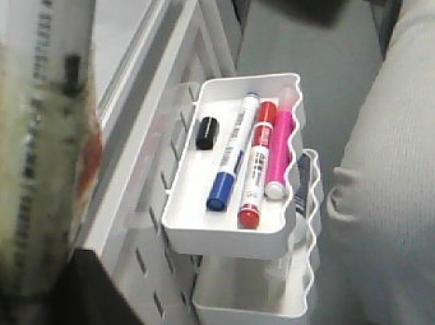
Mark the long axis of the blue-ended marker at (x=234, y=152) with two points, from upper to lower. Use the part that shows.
(x=254, y=93) and (x=213, y=211)
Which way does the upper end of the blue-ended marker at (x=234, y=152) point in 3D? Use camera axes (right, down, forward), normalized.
[0.23, -0.65, 0.73]
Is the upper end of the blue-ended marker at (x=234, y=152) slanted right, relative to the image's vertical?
yep
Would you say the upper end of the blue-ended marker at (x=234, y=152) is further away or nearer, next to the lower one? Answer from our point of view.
further away
